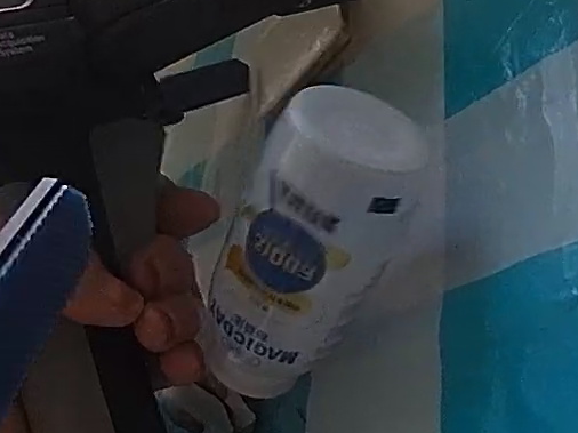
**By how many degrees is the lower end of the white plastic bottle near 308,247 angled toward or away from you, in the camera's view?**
34 deg away

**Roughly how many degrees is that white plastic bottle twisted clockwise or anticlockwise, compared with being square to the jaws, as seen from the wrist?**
22 deg clockwise

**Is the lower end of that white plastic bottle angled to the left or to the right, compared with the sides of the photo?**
left

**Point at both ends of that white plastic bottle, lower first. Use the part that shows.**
241,394 and 374,97

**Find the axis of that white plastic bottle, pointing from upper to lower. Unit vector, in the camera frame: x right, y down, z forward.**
[-0.33, 0.80, 0.51]

